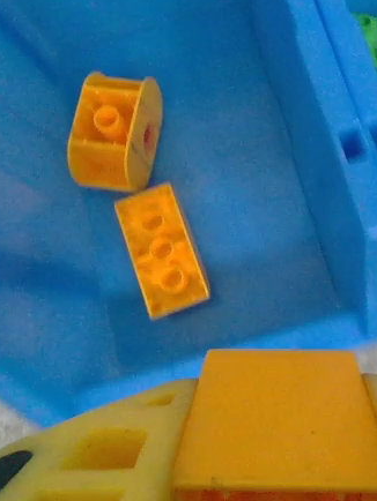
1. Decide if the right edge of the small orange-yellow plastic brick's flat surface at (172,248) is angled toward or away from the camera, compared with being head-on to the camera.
Toward
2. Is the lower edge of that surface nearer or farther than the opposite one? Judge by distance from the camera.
Nearer
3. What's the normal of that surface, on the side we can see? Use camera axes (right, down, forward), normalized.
x=-0.18, y=-0.17, z=-0.97
